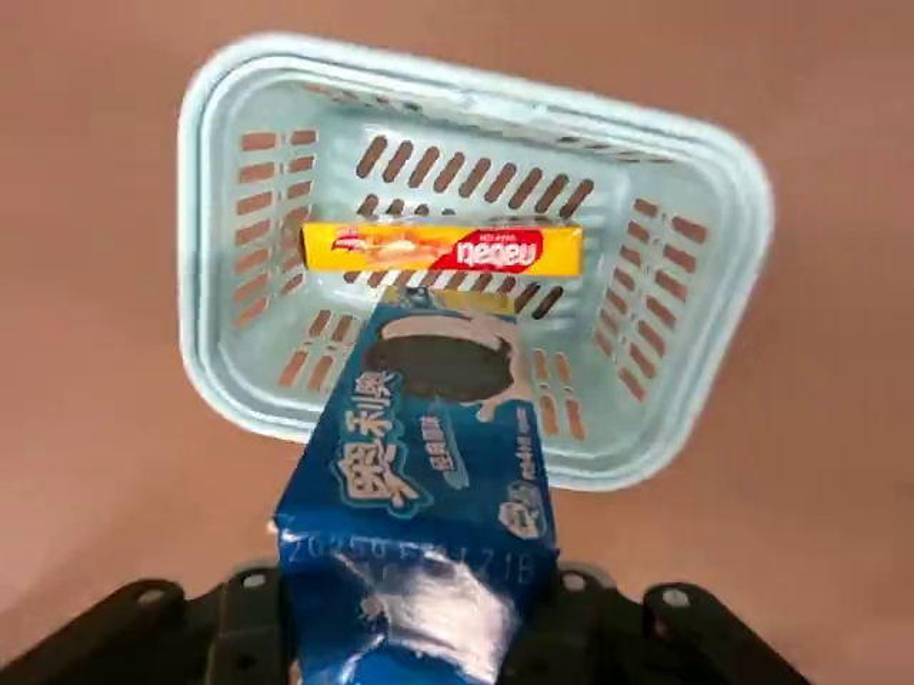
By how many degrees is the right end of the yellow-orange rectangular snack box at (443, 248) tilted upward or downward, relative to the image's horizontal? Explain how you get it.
Ends: right (581, 251); left (302, 245)
Result: 1 deg downward
